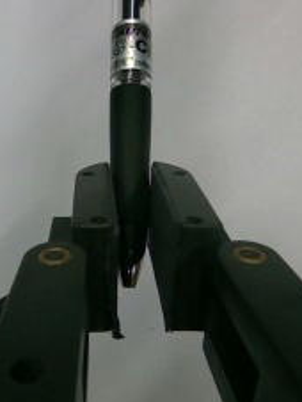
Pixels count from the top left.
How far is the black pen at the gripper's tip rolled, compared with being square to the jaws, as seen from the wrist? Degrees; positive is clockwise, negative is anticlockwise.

-1

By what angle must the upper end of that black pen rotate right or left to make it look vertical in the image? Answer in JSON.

{"turn": "right", "degrees": 1}

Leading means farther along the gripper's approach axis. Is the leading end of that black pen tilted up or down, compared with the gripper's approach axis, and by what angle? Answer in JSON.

{"direction": "up", "degrees": 72}

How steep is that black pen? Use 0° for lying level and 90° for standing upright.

10 degrees

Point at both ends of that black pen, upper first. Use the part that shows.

(129, 0) and (132, 285)

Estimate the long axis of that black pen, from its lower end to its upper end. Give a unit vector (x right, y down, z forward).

x=-0.01, y=-1.00, z=0.03

